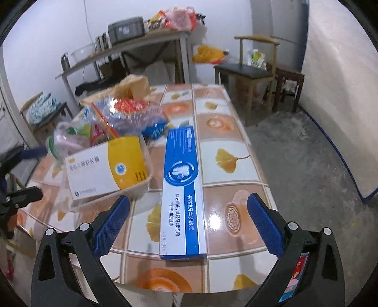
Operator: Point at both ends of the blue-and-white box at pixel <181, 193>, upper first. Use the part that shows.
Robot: <179, 126> and <185, 259>
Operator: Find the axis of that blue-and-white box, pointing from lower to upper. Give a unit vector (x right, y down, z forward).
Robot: [-0.07, -0.70, 0.71]
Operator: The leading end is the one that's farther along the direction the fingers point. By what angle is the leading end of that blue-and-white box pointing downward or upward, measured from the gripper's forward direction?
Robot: 31° up
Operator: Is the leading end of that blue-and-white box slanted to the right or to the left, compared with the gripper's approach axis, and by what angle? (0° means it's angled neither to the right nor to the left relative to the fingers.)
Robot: 4° left
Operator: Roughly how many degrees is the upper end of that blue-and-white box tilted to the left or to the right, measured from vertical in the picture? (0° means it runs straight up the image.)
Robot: 3° left
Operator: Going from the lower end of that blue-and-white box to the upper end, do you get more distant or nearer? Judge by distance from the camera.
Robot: more distant
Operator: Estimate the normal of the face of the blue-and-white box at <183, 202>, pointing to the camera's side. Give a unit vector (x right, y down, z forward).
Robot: [-0.13, -0.70, -0.70]
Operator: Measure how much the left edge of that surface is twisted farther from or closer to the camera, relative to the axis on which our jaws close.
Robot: 8° farther
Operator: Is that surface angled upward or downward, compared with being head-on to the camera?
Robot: up
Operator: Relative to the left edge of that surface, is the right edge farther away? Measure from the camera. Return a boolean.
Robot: false
